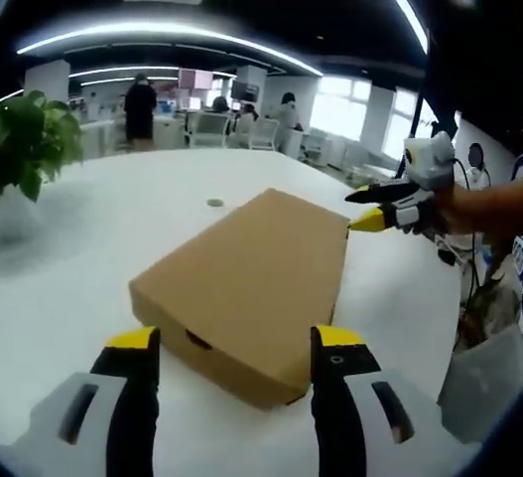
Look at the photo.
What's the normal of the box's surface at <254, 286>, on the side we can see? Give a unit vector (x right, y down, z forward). [0.21, -0.81, -0.55]
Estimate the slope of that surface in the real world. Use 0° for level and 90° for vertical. 0°.
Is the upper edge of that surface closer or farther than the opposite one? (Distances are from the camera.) Farther.
